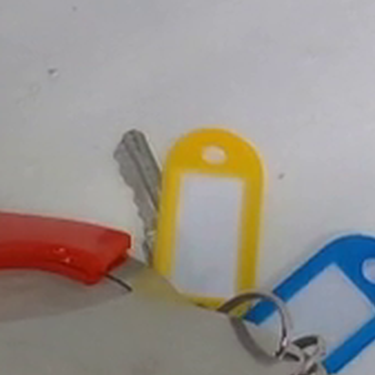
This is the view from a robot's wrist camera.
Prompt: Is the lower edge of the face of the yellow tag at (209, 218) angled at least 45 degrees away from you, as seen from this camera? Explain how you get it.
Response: Normal (right, down, forward): [0.18, -0.48, -0.86]
Result: no

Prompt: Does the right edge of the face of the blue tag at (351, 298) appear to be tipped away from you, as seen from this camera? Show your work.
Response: Normal (right, down, forward): [0.18, -0.46, -0.87]
Result: yes

